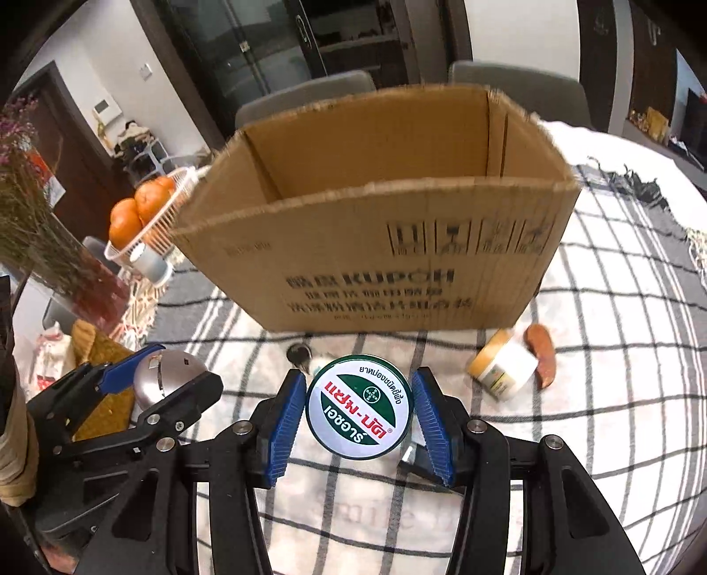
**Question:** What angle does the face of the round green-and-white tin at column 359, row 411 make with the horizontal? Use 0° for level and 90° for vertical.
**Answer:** 18°.

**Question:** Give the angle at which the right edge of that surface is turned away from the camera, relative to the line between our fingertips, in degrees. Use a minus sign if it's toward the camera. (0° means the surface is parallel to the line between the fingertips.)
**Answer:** -6

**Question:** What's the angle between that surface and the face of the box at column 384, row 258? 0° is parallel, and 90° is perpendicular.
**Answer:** 75°.

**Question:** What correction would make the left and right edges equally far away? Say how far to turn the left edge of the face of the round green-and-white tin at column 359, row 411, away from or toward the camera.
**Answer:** Turn it 5° toward the camera.

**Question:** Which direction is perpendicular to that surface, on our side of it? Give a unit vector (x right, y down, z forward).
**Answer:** x=-0.11, y=-0.31, z=-0.95

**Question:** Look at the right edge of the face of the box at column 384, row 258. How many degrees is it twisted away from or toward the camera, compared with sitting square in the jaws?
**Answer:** 6° toward.

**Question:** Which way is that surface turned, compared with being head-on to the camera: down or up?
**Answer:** Down.

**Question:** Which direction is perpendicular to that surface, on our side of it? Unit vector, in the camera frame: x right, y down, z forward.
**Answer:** x=-0.11, y=0.84, z=-0.53

